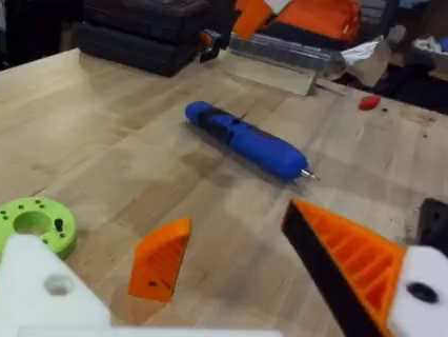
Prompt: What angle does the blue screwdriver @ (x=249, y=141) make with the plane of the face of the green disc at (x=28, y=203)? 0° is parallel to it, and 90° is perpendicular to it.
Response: 1°

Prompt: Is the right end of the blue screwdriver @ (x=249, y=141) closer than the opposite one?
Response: yes

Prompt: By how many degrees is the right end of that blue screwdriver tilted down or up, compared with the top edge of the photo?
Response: down by 30°

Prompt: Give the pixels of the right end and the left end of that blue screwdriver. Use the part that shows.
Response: (x=317, y=180) and (x=187, y=105)

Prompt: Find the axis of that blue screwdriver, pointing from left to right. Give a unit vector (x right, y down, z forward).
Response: x=0.72, y=0.51, z=-0.47

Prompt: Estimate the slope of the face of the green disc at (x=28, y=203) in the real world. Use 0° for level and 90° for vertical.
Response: 1°

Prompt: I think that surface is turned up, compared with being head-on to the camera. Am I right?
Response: yes

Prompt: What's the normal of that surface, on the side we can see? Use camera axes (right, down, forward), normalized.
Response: x=0.25, y=-0.81, z=-0.52

